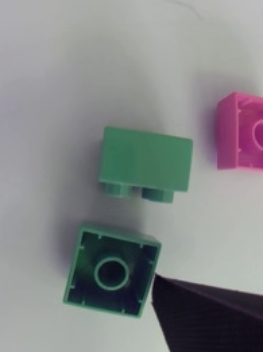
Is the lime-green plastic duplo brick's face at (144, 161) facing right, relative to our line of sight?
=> yes
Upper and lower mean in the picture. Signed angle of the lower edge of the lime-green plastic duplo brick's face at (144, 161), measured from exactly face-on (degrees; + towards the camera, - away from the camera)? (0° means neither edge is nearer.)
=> 4
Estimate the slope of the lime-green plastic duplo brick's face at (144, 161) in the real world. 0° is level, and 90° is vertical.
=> 0°
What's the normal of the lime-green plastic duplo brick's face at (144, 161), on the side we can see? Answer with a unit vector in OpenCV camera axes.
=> (0.13, -0.03, -0.99)
